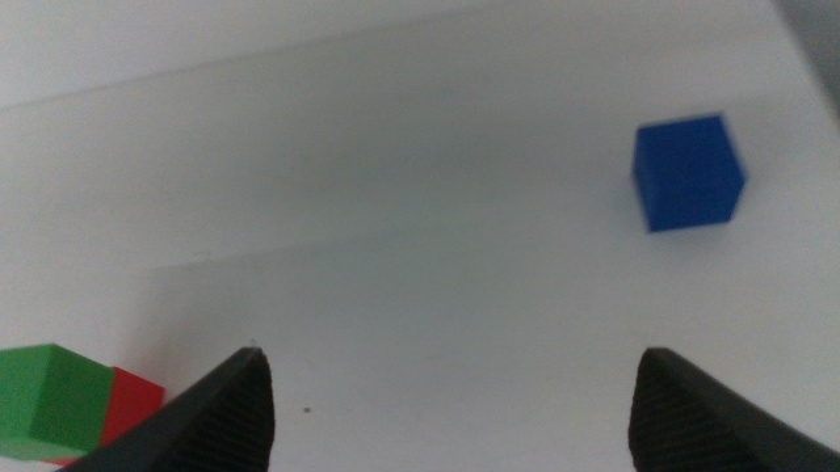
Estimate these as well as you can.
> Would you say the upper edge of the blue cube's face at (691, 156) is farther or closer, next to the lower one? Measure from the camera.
Farther.
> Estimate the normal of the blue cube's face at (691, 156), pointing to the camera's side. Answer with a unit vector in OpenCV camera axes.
[-0.28, -0.50, -0.82]
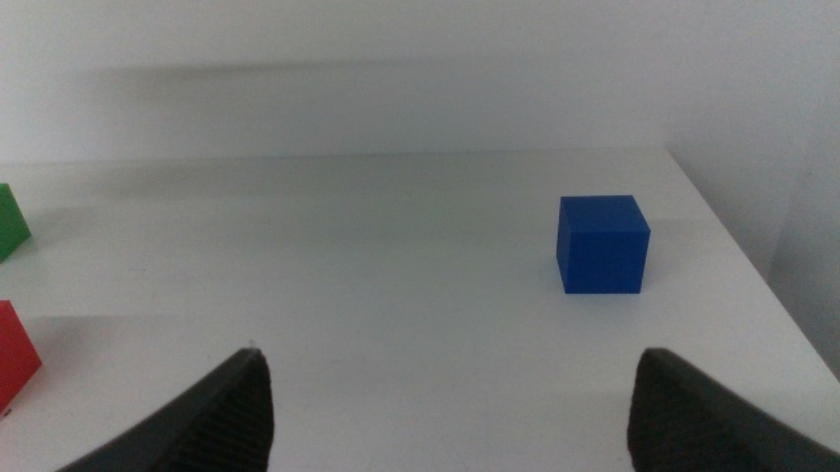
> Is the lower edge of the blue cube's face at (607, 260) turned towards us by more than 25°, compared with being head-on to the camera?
Nope.
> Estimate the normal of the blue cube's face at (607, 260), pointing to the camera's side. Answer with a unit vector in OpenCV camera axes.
[-0.06, 0.58, -0.81]
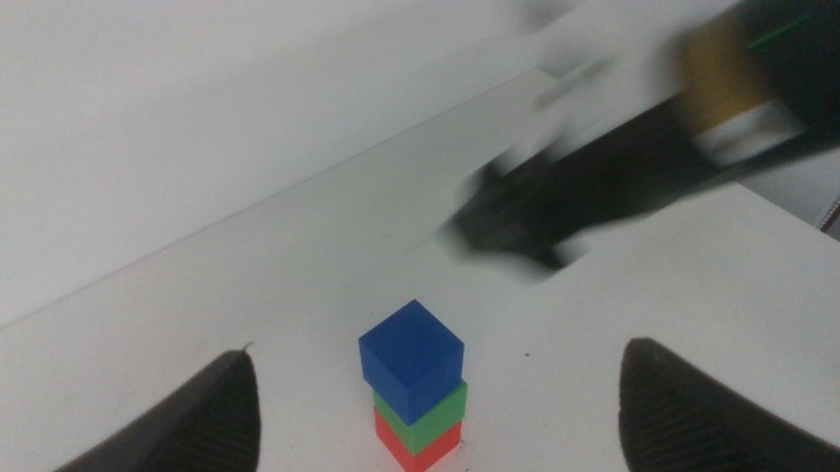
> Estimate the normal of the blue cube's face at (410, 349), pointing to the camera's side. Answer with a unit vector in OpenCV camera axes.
[0.00, -0.63, -0.78]
